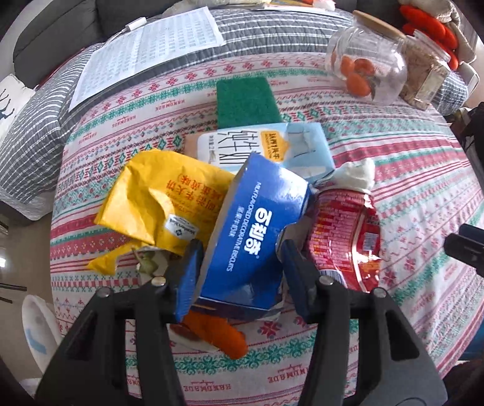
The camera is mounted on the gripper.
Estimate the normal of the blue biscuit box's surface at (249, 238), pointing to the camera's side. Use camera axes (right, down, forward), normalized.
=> x=0.33, y=-0.11, z=-0.94
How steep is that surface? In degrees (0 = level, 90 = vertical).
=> 26 deg
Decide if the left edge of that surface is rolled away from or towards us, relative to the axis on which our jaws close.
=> towards
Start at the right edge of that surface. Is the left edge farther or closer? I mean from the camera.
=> closer
